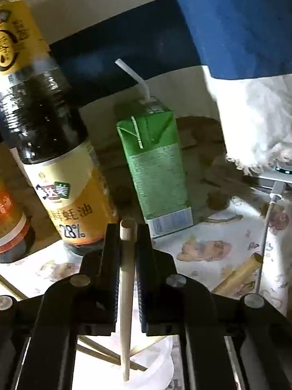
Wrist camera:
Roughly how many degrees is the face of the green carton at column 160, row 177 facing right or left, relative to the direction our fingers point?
right by 4 deg

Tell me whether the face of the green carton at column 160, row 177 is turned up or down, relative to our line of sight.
down

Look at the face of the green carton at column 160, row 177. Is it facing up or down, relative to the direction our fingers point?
down

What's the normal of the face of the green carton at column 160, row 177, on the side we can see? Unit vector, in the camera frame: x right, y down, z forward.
x=0.14, y=0.53, z=-0.83

